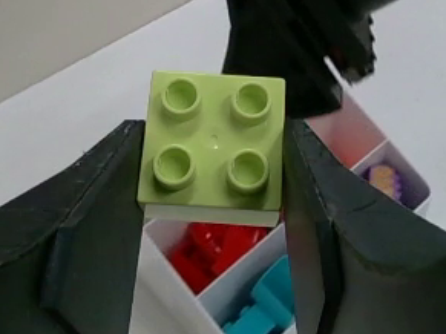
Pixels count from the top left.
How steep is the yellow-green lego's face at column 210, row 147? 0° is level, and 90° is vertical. 23 deg
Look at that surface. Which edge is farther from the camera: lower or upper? the upper edge
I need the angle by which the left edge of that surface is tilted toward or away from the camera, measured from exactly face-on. 1 deg away from the camera
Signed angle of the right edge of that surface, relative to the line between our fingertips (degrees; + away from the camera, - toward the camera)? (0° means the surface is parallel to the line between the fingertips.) 1
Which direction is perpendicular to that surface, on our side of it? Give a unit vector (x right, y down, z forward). x=0.00, y=-0.26, z=-0.97
